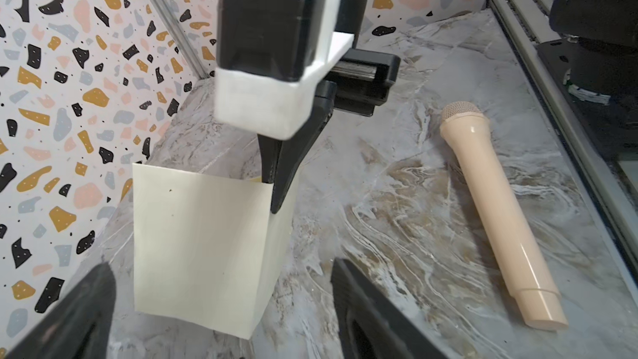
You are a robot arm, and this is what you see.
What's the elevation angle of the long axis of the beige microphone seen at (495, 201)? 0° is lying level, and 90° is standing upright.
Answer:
2°
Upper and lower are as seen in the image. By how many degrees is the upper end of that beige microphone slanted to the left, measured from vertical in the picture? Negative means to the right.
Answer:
23
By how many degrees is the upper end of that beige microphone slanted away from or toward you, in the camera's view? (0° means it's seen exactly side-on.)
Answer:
away from me by 34°
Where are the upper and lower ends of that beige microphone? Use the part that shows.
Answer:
(453, 103) and (549, 330)
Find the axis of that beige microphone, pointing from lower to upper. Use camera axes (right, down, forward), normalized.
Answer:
x=0.05, y=-0.81, z=0.59
